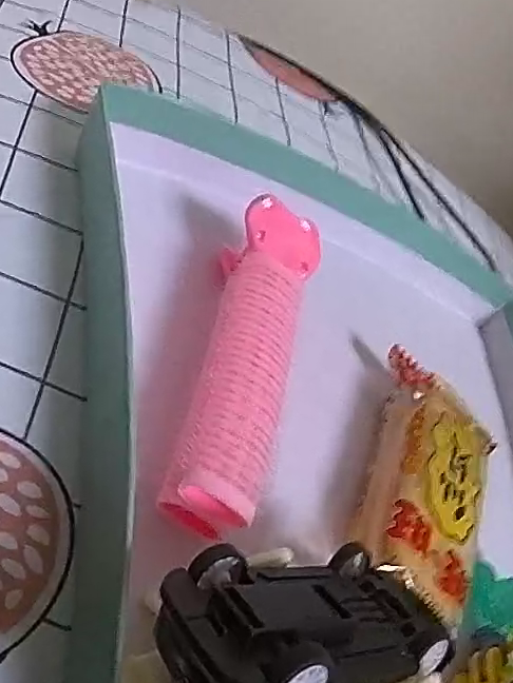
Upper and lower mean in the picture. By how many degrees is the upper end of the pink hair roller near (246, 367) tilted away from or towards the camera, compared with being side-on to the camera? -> Away from the camera by 44 deg
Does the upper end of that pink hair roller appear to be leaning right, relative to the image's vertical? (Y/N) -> Y
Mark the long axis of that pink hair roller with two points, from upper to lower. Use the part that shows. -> (284, 198) and (190, 531)
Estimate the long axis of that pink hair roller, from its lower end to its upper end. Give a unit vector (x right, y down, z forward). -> x=0.22, y=-0.70, z=0.68
